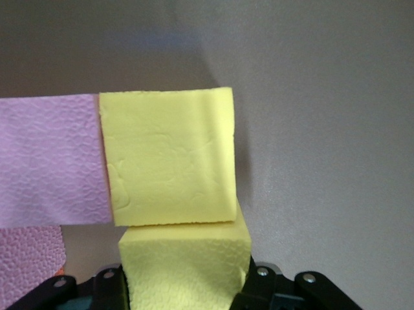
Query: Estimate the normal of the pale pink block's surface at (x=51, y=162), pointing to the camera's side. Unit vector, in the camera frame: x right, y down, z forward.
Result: x=0.01, y=0.18, z=-0.98
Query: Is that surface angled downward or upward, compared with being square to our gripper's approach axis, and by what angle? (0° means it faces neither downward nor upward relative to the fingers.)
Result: 4 deg down
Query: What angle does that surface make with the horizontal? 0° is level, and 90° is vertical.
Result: 1 deg
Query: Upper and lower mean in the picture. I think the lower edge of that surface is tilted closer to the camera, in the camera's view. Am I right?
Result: no
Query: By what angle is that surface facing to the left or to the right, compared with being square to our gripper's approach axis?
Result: 0 deg
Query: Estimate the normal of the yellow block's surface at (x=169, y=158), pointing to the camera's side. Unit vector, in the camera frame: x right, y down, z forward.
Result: x=-0.02, y=0.18, z=-0.98
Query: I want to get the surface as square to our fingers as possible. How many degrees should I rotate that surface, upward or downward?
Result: turn it 4 deg up
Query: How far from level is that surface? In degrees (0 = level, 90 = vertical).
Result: 1 deg
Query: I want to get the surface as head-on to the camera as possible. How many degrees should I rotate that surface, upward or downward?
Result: turn it 11 deg up
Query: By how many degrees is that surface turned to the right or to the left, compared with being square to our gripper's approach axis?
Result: 1 deg left
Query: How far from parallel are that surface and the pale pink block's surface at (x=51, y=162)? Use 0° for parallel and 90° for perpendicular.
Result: 1 deg
